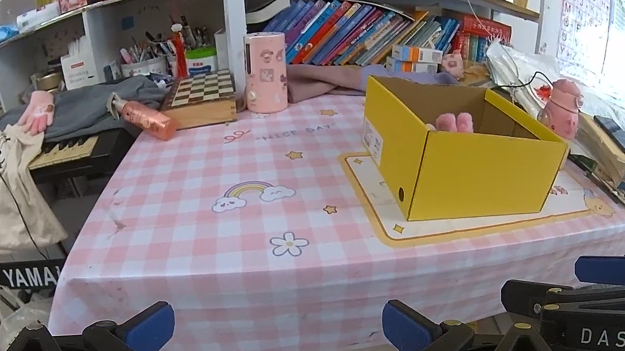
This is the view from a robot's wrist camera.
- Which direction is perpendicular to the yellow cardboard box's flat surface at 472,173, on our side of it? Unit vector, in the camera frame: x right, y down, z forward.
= (0.13, 0.54, -0.83)
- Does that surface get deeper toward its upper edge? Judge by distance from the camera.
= no
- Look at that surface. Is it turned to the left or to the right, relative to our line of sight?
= right
